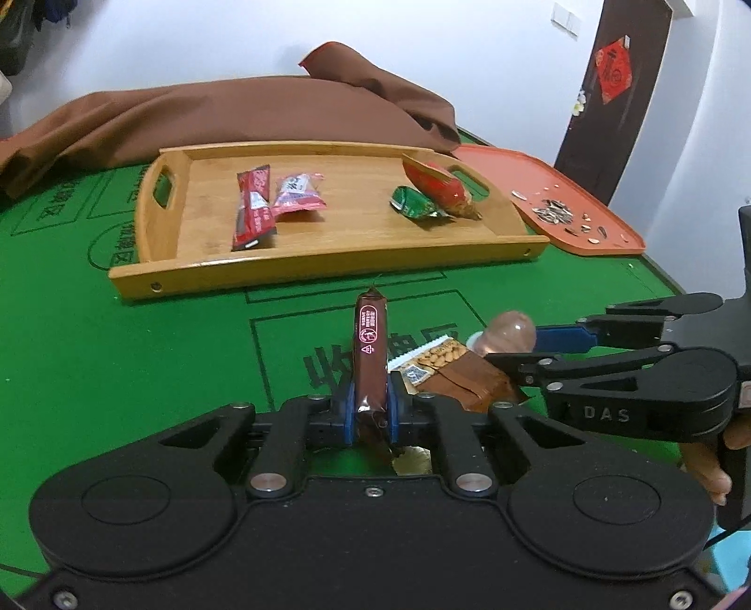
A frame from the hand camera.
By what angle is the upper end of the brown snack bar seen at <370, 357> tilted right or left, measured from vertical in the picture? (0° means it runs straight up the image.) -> 1° right
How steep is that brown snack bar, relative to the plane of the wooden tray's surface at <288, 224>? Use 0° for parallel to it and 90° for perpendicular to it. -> 7°
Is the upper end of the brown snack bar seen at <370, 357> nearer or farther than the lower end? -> farther
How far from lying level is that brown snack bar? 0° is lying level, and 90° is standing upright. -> 7°
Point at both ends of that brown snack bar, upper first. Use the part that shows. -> <371, 287> and <370, 428>
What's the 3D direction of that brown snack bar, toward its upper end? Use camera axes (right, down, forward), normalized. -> [0.00, -0.76, 0.65]
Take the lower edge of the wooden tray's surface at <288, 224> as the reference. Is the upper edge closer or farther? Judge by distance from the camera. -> farther
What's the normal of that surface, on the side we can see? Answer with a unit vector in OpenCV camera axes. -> [0.18, -0.73, -0.66]
